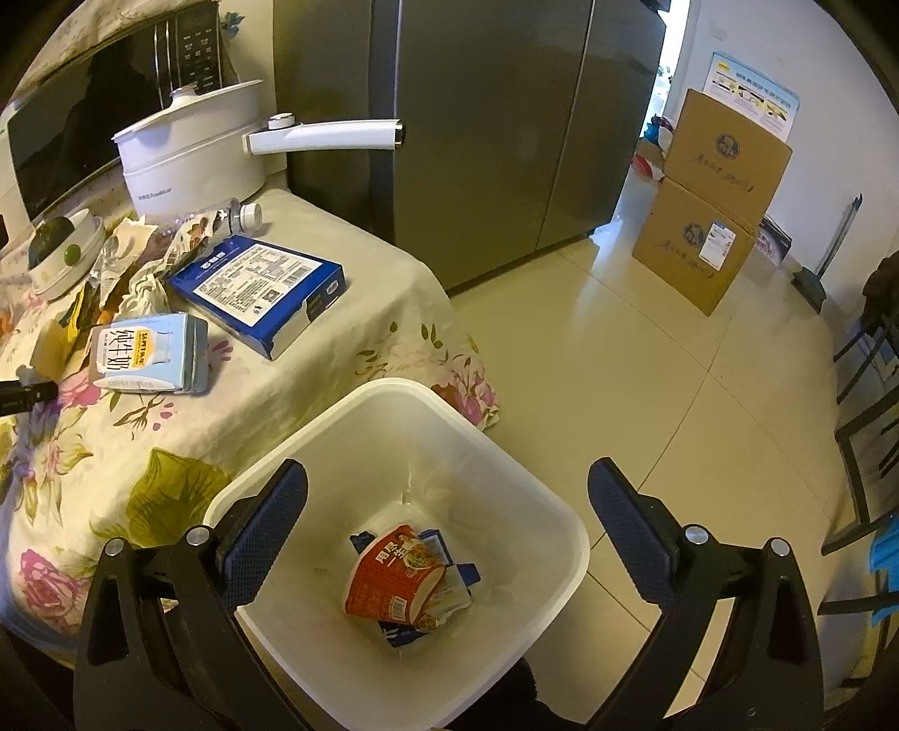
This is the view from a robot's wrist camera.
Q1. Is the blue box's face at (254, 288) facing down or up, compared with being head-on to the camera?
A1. up

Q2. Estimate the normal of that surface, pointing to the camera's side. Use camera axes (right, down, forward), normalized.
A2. (0.07, -0.61, -0.79)

